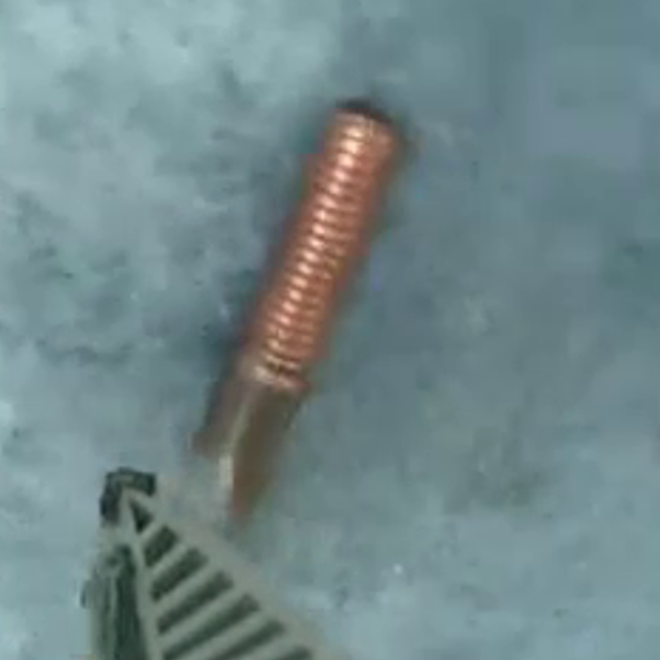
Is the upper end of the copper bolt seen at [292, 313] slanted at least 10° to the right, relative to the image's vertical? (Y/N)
Y
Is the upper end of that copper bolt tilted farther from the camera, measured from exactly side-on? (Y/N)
N
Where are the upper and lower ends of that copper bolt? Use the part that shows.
[377, 106] and [211, 514]
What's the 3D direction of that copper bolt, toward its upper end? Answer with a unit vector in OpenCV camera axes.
(0.34, -0.82, -0.46)
